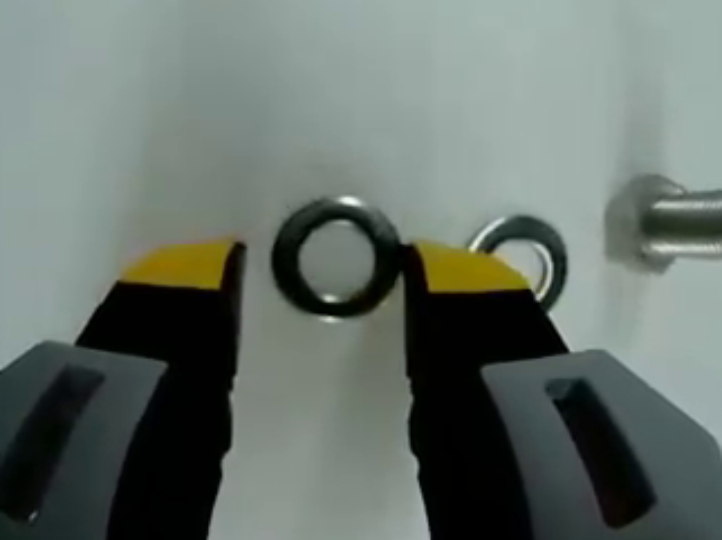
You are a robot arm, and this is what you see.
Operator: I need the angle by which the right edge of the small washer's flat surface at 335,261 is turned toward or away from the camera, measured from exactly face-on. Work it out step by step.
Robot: Normal (right, down, forward): [0.09, 0.17, -0.98]
Result: away from the camera by 2°
